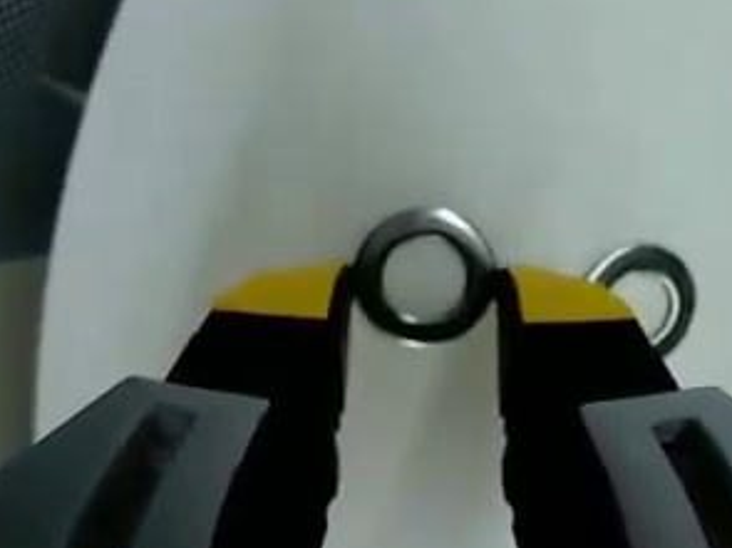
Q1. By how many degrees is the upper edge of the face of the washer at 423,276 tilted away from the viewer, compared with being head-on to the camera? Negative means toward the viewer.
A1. -8

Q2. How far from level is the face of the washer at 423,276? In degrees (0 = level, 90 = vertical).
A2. 1 deg.

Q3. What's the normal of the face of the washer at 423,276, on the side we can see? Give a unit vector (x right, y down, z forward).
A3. (-0.09, 0.14, -0.99)

